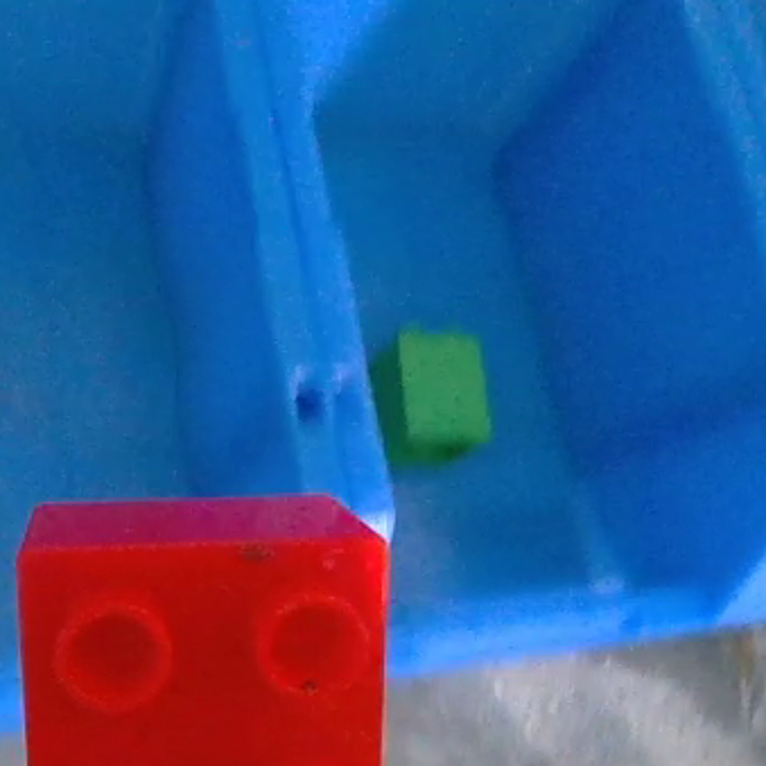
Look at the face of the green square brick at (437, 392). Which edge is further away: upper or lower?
Upper
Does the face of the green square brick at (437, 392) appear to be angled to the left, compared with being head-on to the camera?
No
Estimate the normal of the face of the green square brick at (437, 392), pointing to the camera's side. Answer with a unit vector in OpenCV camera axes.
(0.38, -0.34, -0.86)
